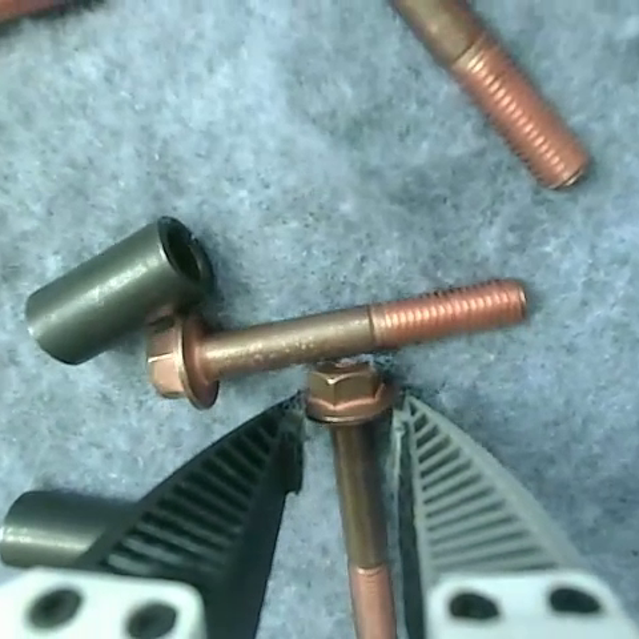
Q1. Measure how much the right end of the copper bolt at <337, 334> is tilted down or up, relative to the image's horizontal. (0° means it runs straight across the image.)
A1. Up by 11°

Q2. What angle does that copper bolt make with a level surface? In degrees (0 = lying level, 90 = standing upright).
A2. 2°

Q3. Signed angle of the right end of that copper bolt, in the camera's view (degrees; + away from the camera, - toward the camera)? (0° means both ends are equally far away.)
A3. -7

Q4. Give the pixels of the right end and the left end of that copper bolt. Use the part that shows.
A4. <525, 299> and <149, 369>

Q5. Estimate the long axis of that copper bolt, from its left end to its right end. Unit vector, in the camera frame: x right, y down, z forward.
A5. x=0.97, y=-0.18, z=-0.13

